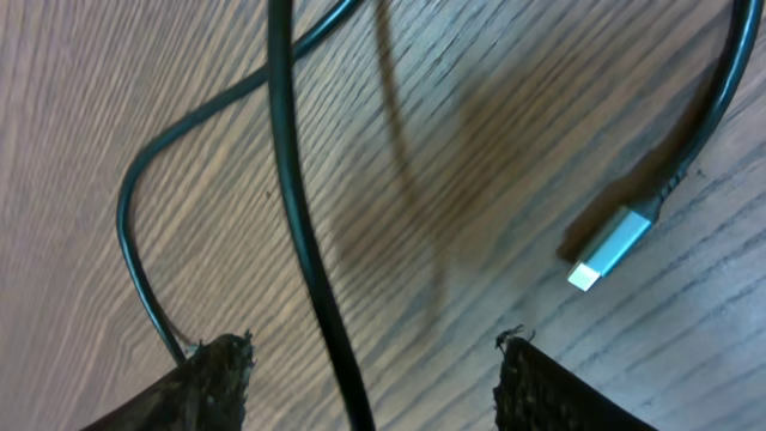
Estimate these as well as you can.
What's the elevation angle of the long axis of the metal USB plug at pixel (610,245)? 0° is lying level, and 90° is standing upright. 5°.
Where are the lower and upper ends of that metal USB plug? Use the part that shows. (573,285) and (648,201)
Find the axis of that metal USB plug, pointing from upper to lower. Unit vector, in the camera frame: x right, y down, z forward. (-0.49, 0.80, 0.35)
